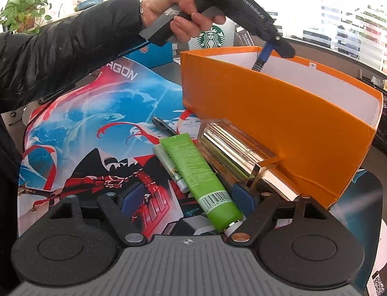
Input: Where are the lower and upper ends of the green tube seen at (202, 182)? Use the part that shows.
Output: (234, 229) and (169, 134)
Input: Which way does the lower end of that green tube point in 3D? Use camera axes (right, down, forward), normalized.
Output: [0.45, 0.60, -0.66]
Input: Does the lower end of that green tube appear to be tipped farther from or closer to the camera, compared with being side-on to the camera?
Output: Closer to the camera.
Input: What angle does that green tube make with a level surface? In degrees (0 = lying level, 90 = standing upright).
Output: 3°.
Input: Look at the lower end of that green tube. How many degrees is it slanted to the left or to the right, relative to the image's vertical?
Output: 34° to the right.
